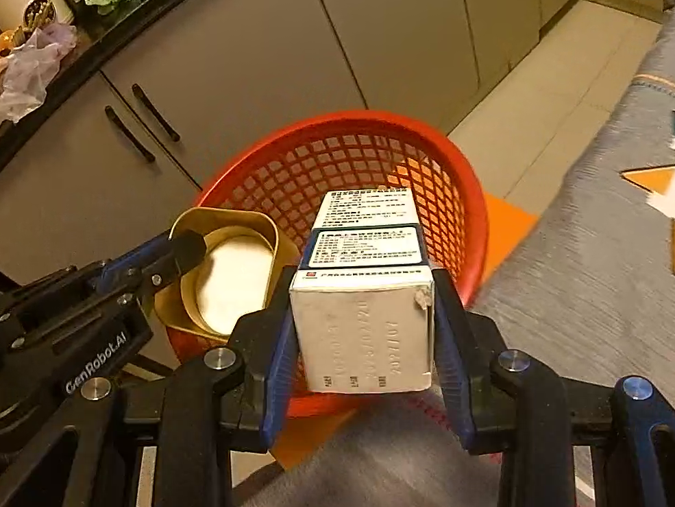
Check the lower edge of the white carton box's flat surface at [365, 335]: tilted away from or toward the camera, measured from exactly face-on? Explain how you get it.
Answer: Normal (right, down, forward): (-0.11, 0.39, -0.91)
Result: away from the camera
